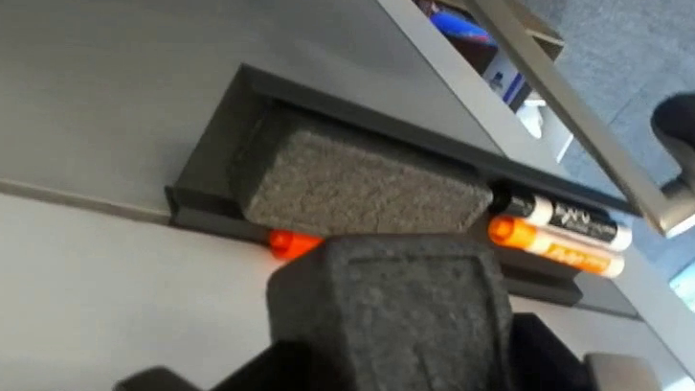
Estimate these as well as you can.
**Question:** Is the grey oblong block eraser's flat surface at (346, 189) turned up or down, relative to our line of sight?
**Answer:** Down.

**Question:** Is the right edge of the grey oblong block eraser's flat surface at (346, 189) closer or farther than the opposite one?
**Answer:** Farther.

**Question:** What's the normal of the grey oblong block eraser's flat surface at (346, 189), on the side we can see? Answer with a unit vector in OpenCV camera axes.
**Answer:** (0.33, 0.61, -0.72)

